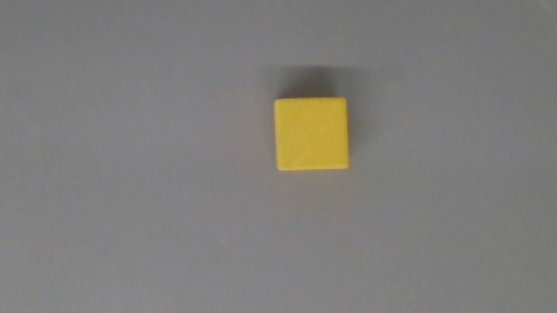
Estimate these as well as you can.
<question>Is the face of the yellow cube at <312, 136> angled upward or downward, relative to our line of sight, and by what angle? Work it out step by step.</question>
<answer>Normal (right, down, forward): (0.04, -0.03, -1.00)
Result: 3 deg up</answer>
